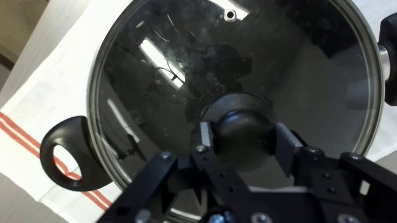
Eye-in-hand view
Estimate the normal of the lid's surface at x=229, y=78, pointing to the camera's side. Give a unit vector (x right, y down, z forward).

x=-0.01, y=0.21, z=-0.98

